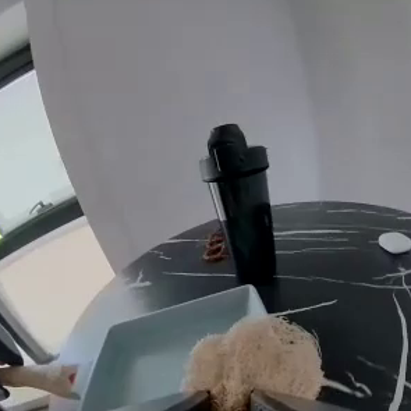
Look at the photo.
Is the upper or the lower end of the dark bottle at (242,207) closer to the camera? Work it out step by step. Ends: upper (220,125); lower (260,283)
Axis, lower to upper (right, down, forward): [-0.31, -0.91, -0.27]
Result: The upper end
